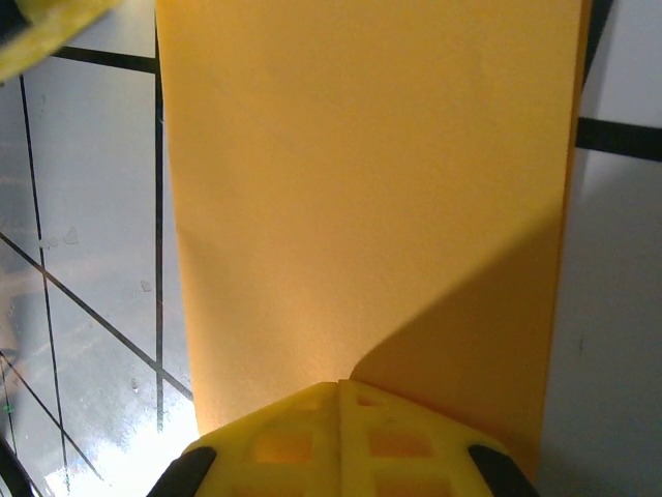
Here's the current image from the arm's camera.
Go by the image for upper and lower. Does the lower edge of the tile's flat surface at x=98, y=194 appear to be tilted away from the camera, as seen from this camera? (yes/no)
yes

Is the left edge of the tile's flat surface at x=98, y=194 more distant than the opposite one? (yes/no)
yes

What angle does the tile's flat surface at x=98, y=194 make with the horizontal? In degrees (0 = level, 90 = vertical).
0°

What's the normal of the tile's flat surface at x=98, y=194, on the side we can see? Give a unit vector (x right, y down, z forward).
[-0.60, 0.20, -0.78]

